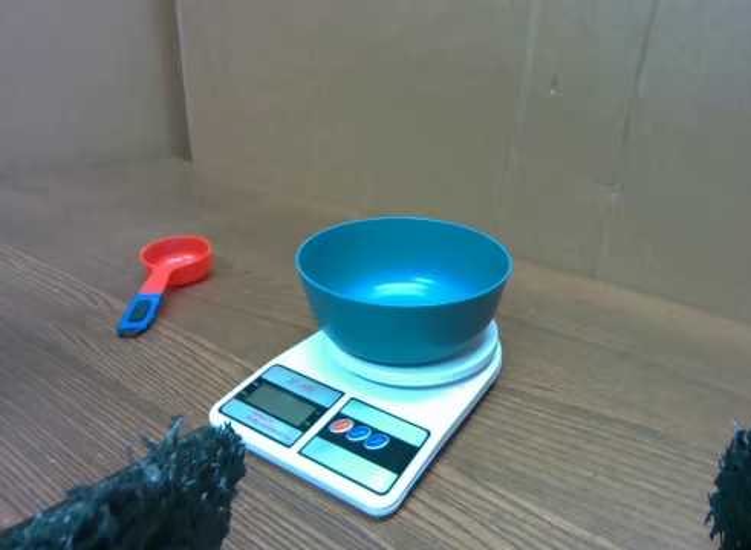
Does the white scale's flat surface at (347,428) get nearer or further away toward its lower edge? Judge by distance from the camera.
Nearer
